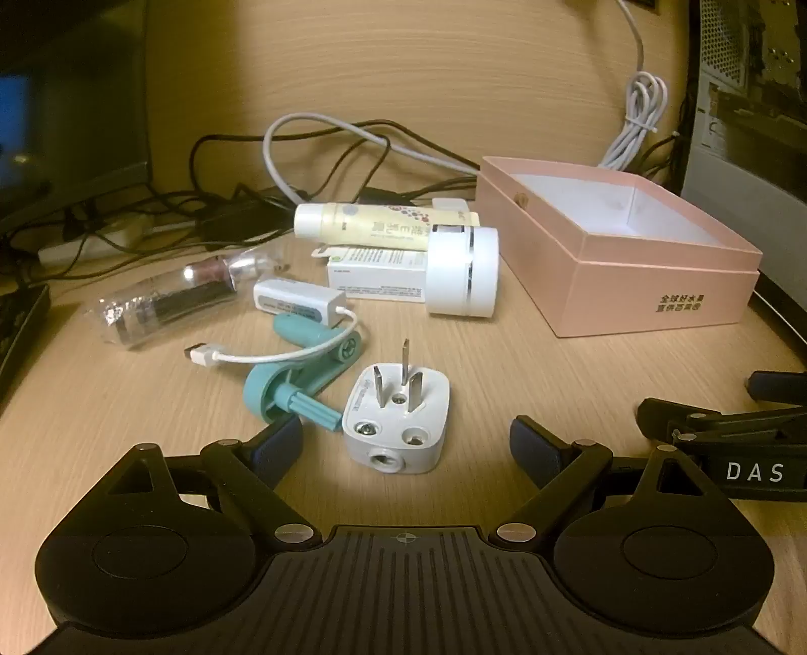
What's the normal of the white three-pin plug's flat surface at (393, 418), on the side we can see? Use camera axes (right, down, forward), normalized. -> (0.00, -0.79, -0.61)
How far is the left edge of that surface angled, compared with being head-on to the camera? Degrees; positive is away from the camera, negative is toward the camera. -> 2
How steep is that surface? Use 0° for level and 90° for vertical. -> 0 degrees.
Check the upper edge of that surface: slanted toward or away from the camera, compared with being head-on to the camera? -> Away from the camera.
